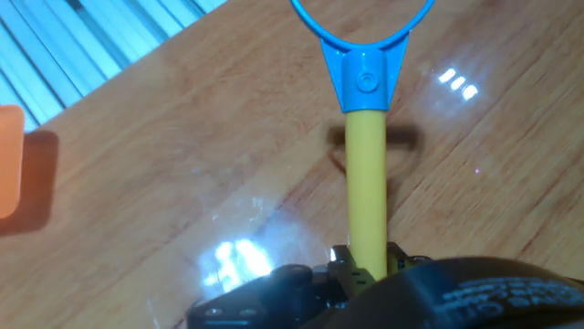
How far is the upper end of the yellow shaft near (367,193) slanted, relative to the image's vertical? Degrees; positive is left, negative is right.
1

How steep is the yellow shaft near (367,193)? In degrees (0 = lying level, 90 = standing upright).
16 degrees

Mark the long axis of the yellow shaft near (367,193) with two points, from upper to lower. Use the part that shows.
(365,110) and (369,279)

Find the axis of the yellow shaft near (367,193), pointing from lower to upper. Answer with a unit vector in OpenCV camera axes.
(0.00, -1.00, 0.09)

